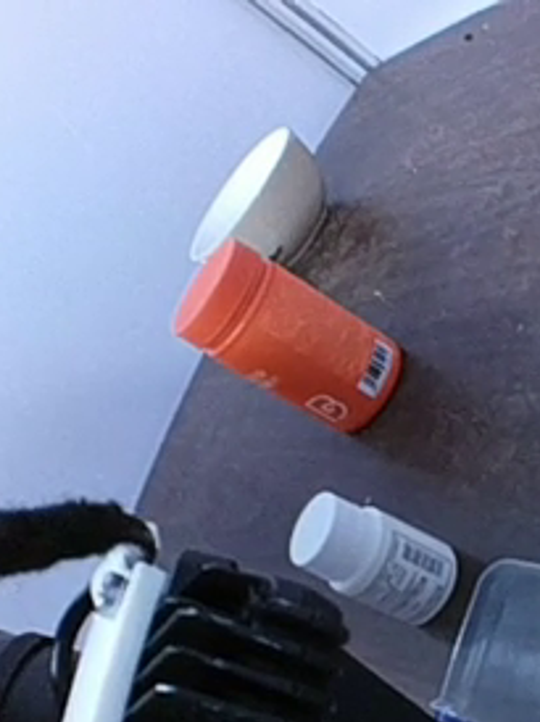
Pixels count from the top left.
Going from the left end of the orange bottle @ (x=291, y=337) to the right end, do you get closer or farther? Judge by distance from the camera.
Farther.
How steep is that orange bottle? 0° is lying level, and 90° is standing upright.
89°.
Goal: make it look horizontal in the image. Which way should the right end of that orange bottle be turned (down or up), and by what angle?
Turn it up by 32°.
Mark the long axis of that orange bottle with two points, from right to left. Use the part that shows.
(x=387, y=397) and (x=195, y=278)
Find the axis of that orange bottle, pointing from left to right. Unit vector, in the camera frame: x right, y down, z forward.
x=0.82, y=0.48, z=0.32
